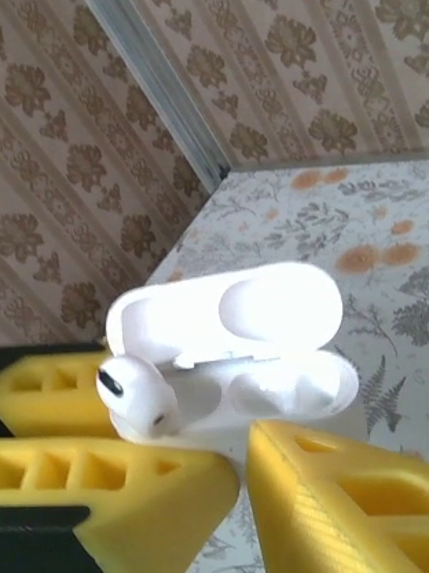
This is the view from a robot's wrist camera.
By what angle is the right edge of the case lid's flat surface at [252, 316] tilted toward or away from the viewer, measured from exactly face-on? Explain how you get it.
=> Normal (right, down, forward): [-0.12, -0.03, -0.99]
Result: 3 degrees toward.
